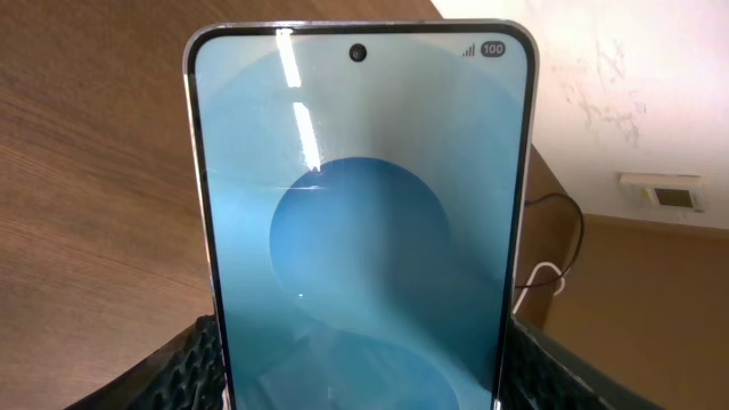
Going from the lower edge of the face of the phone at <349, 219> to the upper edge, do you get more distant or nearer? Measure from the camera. Nearer.
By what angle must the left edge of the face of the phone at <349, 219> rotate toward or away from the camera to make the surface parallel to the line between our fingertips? Turn it toward the camera by 1°.
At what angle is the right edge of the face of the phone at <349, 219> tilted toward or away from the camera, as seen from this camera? Toward by 4°.
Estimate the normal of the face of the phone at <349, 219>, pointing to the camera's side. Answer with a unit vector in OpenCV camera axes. (-0.02, 0.25, -0.97)
